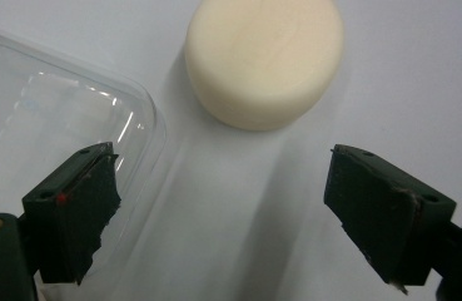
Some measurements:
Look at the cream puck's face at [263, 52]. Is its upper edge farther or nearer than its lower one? Farther.
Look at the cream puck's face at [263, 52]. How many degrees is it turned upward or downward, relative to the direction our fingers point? 29° up.
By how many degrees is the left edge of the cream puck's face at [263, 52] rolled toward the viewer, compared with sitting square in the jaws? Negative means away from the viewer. -3
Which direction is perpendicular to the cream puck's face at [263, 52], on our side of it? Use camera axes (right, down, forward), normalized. (0.06, -0.20, -0.98)
